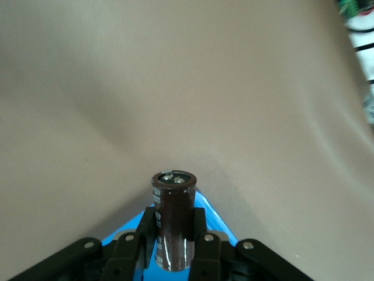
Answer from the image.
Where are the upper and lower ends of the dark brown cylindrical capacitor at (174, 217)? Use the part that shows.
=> (173, 170) and (175, 271)
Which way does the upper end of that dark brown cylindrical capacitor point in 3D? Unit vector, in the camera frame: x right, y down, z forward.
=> (0.00, -0.98, -0.21)
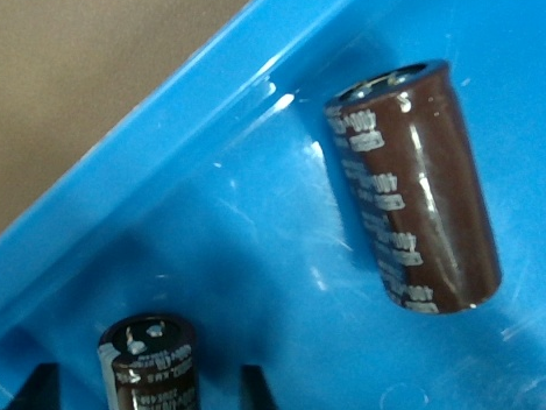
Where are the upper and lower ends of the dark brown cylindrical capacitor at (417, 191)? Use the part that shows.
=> (384, 73) and (451, 312)
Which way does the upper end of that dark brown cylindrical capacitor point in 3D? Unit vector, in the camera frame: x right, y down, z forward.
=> (-0.35, -0.87, -0.35)
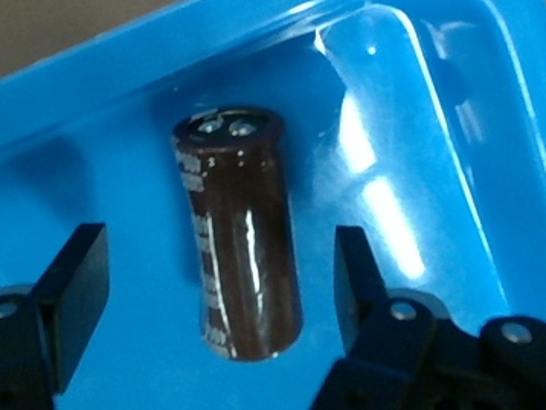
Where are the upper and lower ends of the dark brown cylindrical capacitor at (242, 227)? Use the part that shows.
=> (222, 108) and (264, 358)
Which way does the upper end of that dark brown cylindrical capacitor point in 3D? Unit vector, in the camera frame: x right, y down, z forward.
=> (-0.13, -0.86, -0.50)
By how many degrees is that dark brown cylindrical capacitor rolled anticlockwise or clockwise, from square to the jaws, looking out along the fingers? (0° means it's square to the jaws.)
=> anticlockwise by 7 deg
